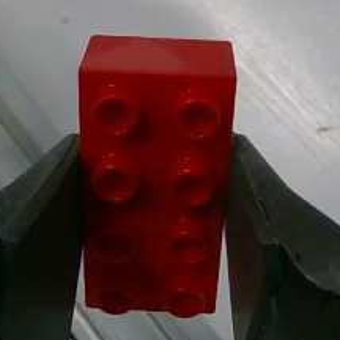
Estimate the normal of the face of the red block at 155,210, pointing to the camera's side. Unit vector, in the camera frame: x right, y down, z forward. x=-0.02, y=0.48, z=-0.88
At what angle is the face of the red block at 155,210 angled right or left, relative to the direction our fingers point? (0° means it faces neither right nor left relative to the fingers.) 0°
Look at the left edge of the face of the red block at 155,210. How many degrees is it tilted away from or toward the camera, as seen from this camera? away by 3°
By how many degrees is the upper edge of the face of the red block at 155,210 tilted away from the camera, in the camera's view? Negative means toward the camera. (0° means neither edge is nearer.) -32
